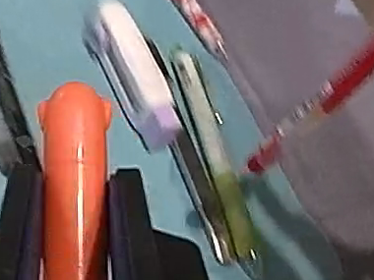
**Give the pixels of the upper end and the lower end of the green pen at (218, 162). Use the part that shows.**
(178, 47) and (256, 277)

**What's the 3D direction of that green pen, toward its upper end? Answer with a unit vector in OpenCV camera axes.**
x=-0.28, y=-0.85, z=0.46

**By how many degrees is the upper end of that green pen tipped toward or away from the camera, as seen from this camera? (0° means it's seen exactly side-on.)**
25° away from the camera.

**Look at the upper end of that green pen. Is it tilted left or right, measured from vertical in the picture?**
Left.

